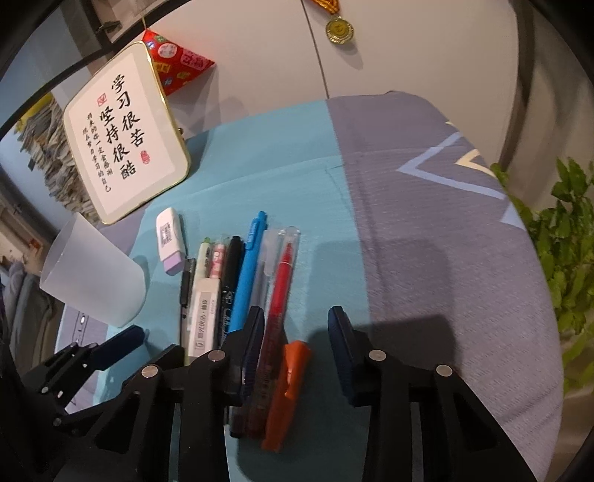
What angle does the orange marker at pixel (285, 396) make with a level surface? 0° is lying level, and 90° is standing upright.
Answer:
1°
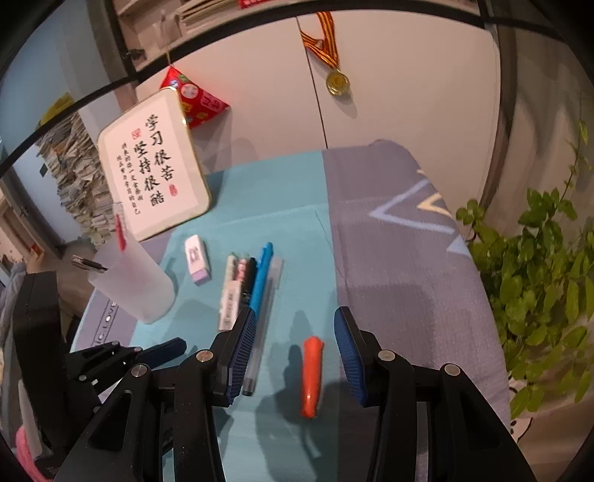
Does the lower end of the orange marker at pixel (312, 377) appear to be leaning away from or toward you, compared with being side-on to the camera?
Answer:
toward me
